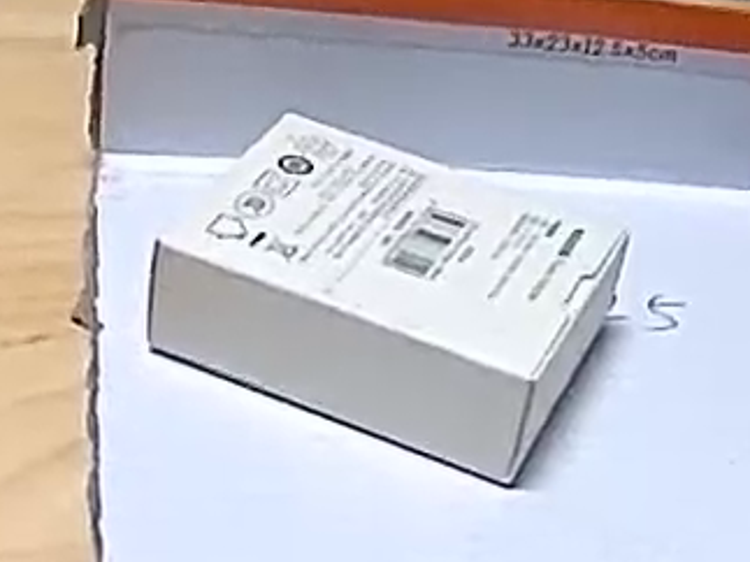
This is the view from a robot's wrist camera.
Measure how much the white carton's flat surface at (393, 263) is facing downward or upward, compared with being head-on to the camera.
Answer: 55 degrees upward
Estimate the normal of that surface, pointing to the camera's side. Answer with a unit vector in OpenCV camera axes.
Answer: x=0.14, y=-0.80, z=-0.58
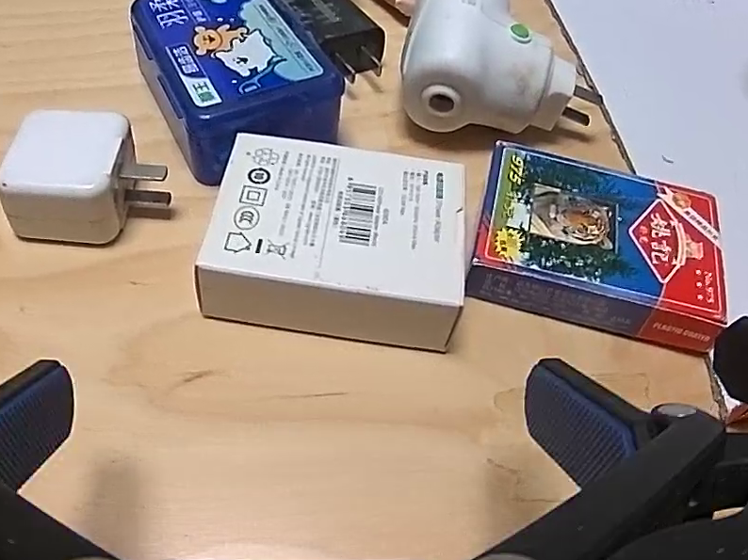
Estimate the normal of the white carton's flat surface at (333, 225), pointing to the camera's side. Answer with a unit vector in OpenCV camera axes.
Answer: x=0.08, y=-0.56, z=-0.82
